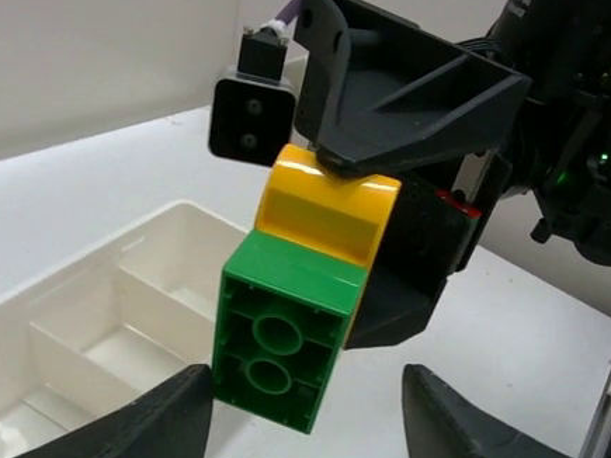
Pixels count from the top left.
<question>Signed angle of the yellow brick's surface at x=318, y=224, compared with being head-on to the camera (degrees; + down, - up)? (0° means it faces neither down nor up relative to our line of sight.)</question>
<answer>20</answer>
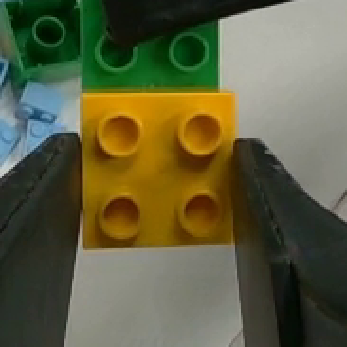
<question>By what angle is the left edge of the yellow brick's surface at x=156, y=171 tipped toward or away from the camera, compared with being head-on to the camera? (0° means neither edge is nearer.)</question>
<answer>5° toward the camera</answer>
